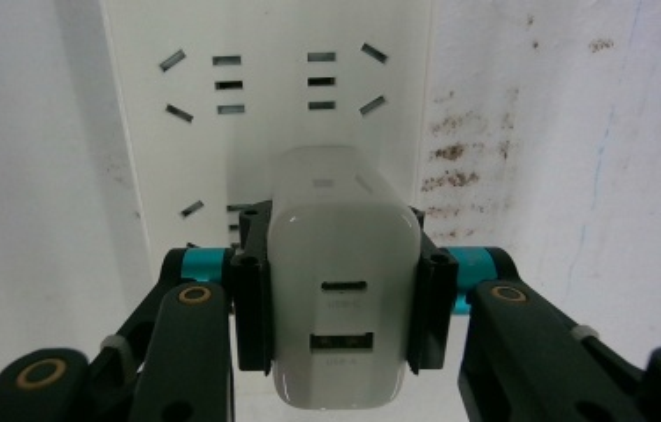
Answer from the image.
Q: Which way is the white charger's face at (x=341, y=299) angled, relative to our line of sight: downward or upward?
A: Downward.
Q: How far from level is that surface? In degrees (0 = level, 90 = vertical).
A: 3 degrees.
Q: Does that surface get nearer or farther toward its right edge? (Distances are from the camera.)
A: Farther.
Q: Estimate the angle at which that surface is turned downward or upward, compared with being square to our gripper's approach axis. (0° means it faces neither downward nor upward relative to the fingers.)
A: 1 degree downward.
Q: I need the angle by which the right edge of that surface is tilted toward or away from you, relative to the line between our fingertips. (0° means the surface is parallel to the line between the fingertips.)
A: 1 degree away from me.
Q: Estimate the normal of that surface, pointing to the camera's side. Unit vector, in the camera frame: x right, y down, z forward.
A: (0.12, 0.32, -0.94)
